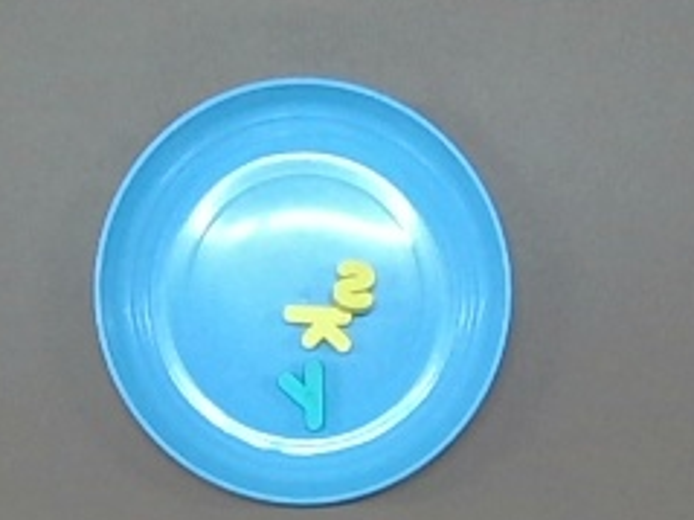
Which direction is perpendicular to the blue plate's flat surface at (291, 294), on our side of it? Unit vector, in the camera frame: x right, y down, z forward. (0.02, -0.06, -1.00)
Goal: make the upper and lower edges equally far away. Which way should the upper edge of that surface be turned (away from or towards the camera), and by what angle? turn it 2 degrees towards the camera
